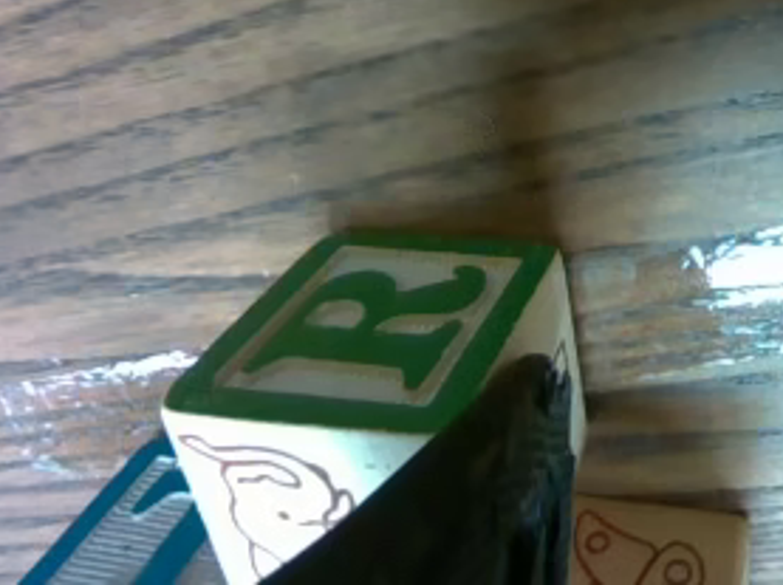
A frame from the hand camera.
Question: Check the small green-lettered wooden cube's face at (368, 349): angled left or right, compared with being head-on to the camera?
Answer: Left

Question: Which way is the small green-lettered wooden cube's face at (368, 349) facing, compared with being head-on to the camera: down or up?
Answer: Up

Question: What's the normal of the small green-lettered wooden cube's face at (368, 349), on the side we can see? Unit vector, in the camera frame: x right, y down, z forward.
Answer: (-0.24, -0.75, -0.61)

